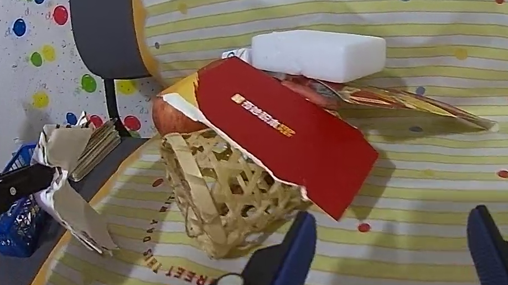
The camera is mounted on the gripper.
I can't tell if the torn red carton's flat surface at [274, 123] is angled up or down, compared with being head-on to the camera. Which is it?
up
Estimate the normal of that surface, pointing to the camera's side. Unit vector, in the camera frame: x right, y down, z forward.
x=0.16, y=-0.66, z=-0.73
